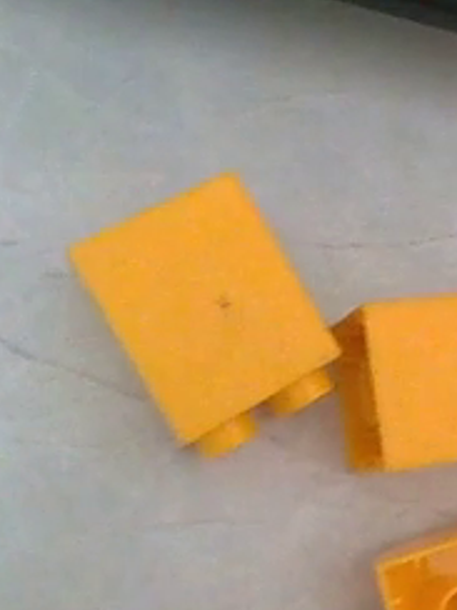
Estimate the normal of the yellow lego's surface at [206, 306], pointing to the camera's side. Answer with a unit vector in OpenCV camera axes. [0.08, -0.18, -0.98]
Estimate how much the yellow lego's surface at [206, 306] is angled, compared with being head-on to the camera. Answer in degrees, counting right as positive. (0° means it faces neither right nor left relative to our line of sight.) 4
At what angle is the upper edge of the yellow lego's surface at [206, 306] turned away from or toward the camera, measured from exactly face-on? 10 deg away from the camera
